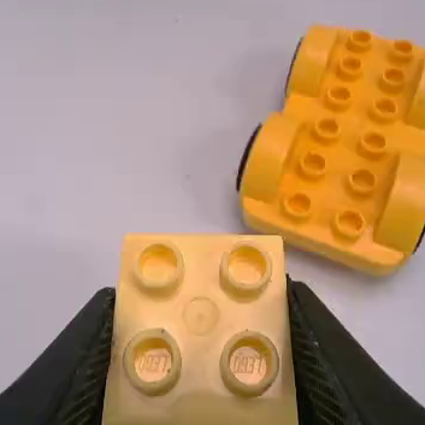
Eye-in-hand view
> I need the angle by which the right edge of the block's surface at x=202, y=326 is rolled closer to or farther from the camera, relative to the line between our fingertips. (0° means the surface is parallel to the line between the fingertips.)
2 degrees farther.
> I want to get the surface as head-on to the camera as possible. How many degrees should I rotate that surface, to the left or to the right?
Turn it 1 degree left.
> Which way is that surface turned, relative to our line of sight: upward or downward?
Up.
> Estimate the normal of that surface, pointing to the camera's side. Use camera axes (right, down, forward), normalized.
(0.04, -0.39, -0.92)
